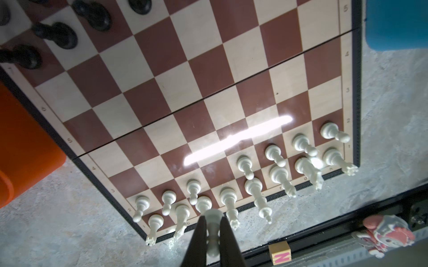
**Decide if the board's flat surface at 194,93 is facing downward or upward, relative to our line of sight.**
downward

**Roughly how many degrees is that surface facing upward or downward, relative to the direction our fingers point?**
3° upward

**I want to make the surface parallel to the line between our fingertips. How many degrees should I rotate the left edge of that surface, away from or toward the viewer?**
turn it 3° away from the viewer

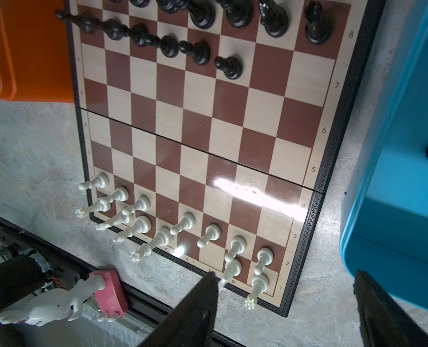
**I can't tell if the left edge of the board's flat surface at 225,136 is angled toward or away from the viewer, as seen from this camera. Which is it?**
away from the viewer

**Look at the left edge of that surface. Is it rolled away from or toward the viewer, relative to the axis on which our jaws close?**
away from the viewer

